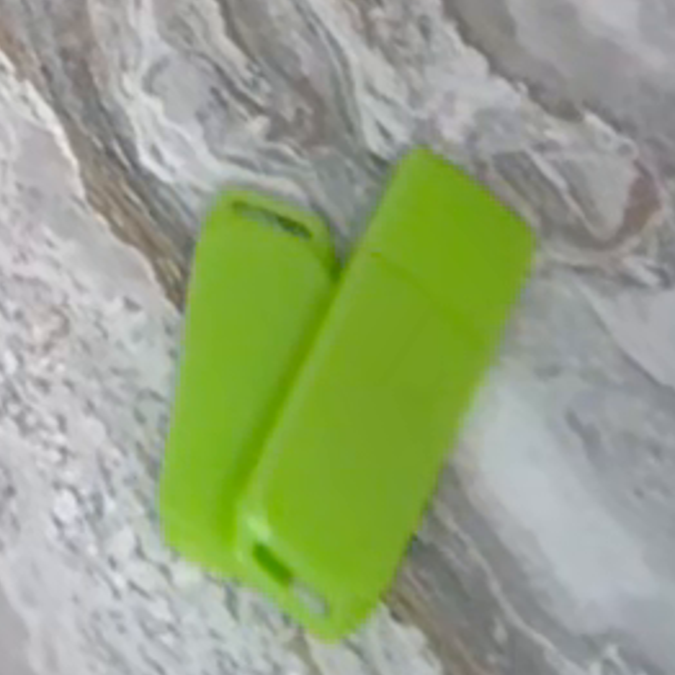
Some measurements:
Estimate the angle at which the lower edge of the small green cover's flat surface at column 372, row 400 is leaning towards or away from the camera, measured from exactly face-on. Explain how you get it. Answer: Normal (right, down, forward): (0.31, -0.10, -0.94)
Result: 5° towards
